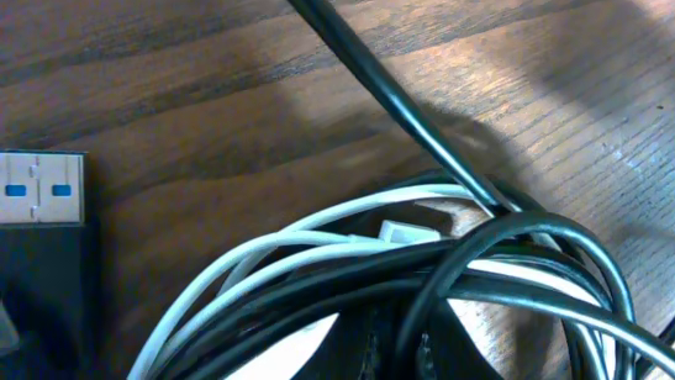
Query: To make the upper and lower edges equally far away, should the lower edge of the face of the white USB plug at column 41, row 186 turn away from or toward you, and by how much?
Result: turn it 16 deg toward me
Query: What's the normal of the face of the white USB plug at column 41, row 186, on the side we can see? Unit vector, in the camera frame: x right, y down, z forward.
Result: (0.29, 0.27, -0.92)
